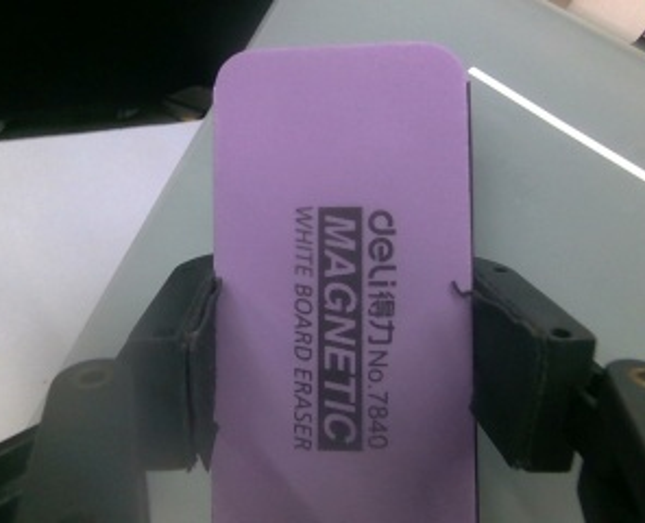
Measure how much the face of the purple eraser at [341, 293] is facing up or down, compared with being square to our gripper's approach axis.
up by 18 deg
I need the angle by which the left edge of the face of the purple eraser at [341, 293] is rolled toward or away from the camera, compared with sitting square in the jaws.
away from the camera by 6 deg
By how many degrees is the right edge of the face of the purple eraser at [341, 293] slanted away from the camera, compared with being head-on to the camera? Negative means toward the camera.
0
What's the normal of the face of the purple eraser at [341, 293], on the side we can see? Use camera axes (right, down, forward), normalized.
(-0.05, -0.02, -1.00)
